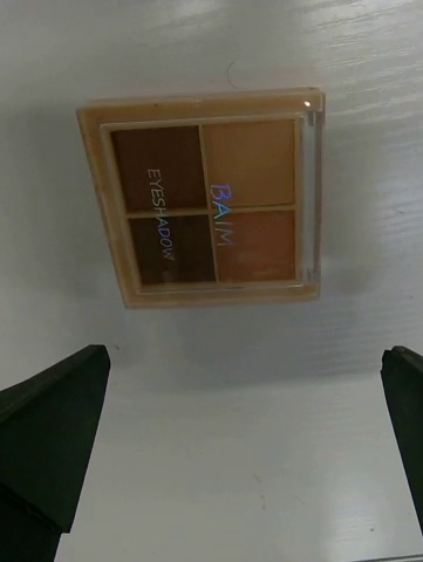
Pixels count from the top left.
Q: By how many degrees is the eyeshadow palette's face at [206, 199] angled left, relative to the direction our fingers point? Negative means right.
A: 0
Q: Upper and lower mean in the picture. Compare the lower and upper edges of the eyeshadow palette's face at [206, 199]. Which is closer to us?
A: Upper.
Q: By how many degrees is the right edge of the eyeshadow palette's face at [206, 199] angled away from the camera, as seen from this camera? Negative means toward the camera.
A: -4
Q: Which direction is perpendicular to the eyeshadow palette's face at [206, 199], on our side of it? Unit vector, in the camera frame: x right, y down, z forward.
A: x=-0.06, y=0.53, z=-0.84
